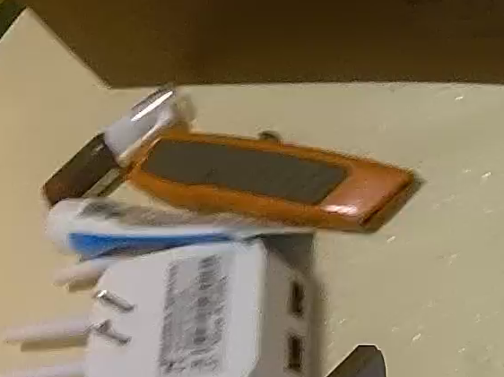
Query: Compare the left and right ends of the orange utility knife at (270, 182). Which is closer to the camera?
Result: Right.
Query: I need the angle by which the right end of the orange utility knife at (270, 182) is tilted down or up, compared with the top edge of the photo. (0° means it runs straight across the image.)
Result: Down by 9°.
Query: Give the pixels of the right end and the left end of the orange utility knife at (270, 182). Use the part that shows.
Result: (412, 205) and (128, 159)
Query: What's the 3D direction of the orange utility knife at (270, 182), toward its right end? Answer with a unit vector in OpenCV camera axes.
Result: [0.79, 0.13, -0.60]
